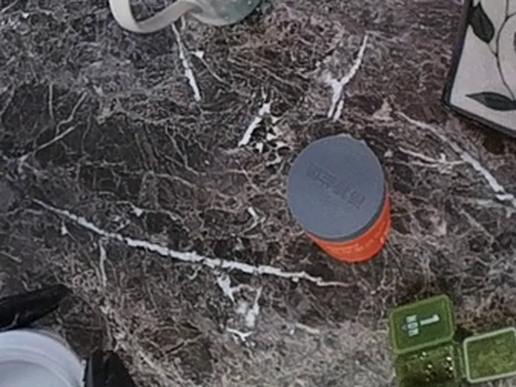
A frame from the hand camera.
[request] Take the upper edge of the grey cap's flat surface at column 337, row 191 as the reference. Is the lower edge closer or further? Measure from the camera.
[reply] Closer
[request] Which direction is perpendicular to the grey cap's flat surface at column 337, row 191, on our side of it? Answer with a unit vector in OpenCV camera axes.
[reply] x=-0.26, y=-0.21, z=-0.94
